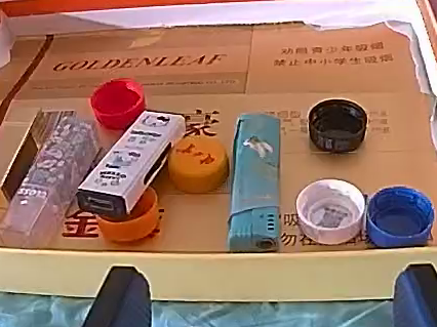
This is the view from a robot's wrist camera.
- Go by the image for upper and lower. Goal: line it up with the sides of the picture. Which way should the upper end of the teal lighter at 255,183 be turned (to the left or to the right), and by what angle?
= turn it left by 2 degrees
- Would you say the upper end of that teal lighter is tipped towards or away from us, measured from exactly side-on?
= away
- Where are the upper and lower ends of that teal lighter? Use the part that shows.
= 257,113 and 252,253
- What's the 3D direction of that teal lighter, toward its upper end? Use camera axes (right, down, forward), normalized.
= (0.07, -0.72, 0.69)
